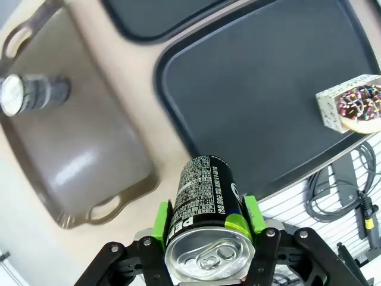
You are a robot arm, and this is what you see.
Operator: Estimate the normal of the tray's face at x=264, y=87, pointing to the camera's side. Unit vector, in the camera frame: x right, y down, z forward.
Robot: (-0.12, 0.27, -0.96)
